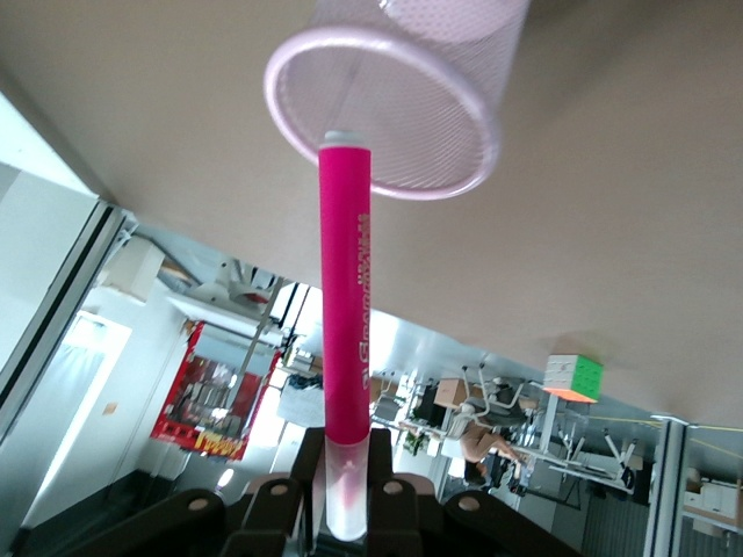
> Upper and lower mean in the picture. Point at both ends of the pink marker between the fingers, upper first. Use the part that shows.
<341, 131> and <349, 540>
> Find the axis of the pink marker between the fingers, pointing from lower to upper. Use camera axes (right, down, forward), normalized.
x=-0.01, y=-0.98, z=-0.19
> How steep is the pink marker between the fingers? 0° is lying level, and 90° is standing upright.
57 degrees
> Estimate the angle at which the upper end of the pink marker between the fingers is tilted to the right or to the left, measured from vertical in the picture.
1 degree left
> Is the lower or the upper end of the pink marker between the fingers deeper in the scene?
lower
